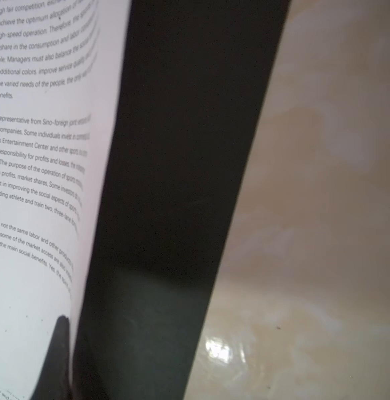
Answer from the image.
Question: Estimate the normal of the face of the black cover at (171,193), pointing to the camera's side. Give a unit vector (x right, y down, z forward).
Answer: [0.15, 0.11, -0.98]

